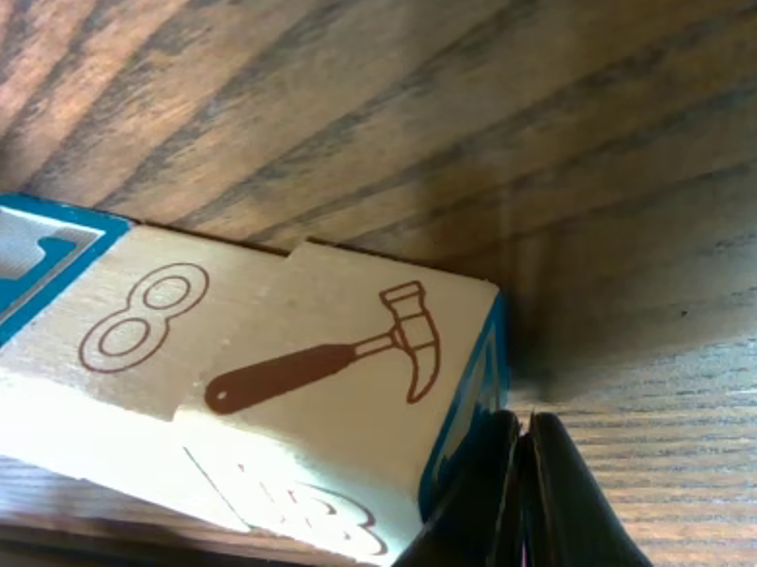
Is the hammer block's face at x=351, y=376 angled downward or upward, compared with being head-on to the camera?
up
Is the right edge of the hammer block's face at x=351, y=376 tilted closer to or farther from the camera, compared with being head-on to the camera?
closer
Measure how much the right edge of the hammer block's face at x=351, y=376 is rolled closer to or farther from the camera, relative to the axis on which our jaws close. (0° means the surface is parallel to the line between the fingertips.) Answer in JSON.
{"direction": "closer", "degrees": 2}
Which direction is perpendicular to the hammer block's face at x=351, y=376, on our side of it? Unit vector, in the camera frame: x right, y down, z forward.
[-0.21, -0.63, -0.75]
